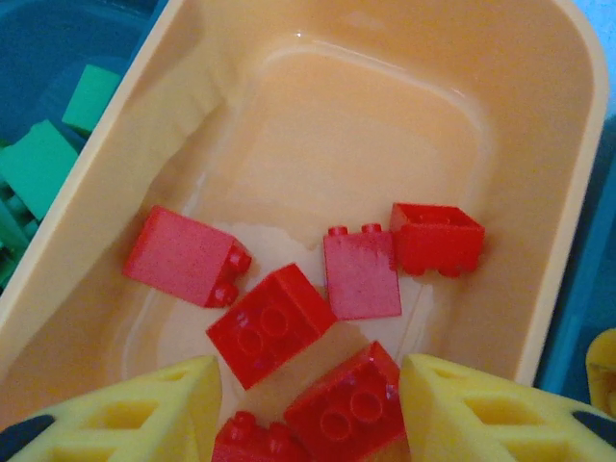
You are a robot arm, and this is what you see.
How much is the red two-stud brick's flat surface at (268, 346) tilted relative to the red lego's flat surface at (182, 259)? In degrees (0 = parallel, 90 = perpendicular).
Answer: 17 degrees.
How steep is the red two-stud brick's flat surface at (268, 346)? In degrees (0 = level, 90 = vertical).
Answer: 19 degrees.
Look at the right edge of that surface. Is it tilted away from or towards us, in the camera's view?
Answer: Towards us.
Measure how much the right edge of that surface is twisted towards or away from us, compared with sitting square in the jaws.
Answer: Towards us by 16 degrees.
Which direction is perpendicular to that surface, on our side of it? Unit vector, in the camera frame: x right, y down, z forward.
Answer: (-0.28, 0.01, -0.96)
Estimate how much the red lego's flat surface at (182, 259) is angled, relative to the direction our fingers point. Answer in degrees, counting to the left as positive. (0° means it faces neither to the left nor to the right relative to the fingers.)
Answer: 3
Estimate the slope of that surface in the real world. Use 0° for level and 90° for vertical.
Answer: 2 degrees.
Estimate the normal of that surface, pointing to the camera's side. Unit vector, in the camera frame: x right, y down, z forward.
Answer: (-0.05, -0.18, -0.98)
